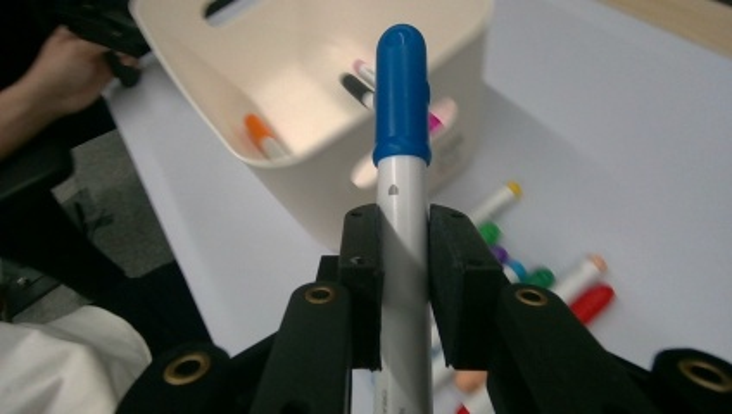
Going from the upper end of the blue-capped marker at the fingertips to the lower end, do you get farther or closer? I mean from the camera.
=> Closer
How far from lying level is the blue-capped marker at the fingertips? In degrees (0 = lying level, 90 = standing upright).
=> 10 deg
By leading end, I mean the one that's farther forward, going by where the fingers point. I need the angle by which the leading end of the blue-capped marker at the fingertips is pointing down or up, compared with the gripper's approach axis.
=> Up by 54 deg
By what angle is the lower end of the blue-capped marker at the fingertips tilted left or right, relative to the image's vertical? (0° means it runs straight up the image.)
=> Right by 1 deg
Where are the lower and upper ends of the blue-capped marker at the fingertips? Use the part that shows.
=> (405, 412) and (401, 24)
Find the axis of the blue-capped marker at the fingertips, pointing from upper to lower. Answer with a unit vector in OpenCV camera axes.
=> (-0.02, 0.95, -0.30)
